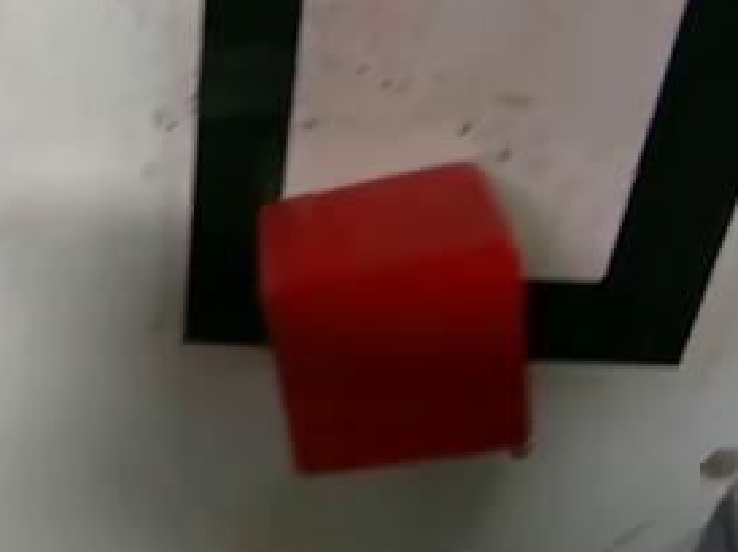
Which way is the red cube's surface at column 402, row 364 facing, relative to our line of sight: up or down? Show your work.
Normal (right, down, forward): (0.08, 0.40, -0.91)
Result: down
